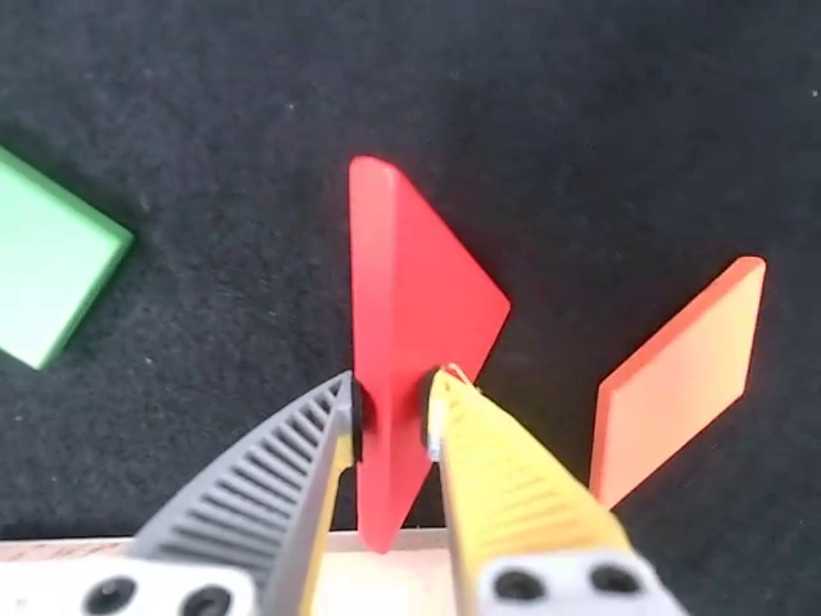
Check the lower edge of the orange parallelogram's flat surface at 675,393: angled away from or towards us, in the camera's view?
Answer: Away from us.
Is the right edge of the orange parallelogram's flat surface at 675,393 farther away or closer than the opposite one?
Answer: Farther away.
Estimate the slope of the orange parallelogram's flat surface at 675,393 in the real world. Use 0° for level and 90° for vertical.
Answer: 6 deg.
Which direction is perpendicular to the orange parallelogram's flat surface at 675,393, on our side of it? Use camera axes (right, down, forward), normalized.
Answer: x=0.17, y=0.36, z=-0.92
